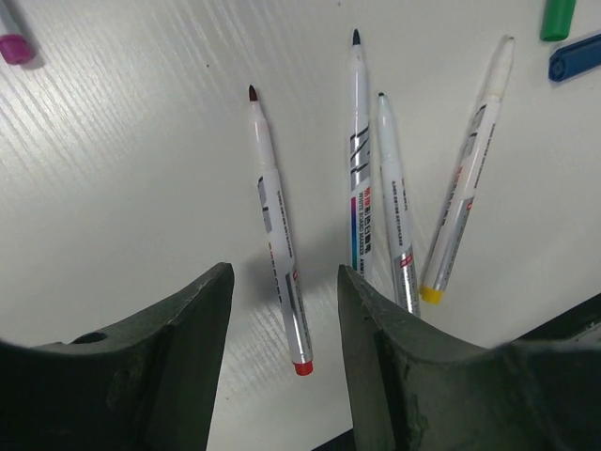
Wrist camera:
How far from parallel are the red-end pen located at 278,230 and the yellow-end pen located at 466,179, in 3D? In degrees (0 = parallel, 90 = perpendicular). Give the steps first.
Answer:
Ends: upper 252,84; lower 304,375
Axis, lower to upper (right, down, forward): [-0.16, -0.97, -0.19]
Other ends: upper 511,37; lower 426,302
Other axis, lower to upper: [0.26, -0.96, -0.13]
Result: 24°.
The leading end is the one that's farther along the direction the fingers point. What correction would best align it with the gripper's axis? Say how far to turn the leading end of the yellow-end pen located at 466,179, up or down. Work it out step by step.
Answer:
Ends: upper 511,37; lower 426,302
Axis, lower to upper (right, down, forward): [0.26, -0.96, -0.13]
Fingers: [0.01, -0.76, 0.65]
Result: Turn it 48° down.
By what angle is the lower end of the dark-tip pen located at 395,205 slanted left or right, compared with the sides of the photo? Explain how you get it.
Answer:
Ends: lower 408,316; upper 381,93
Result: 7° right.
